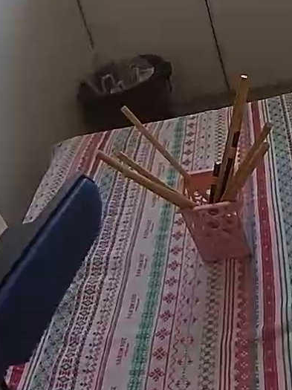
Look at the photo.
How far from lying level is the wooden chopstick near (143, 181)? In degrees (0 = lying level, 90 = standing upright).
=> 56 deg
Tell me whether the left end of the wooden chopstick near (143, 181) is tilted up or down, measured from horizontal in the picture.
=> Up
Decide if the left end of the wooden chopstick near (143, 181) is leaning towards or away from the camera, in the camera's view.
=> Towards
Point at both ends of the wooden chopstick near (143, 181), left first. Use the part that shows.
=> (95, 153) and (193, 206)
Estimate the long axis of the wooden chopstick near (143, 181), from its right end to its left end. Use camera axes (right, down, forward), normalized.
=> [-0.79, -0.40, -0.47]
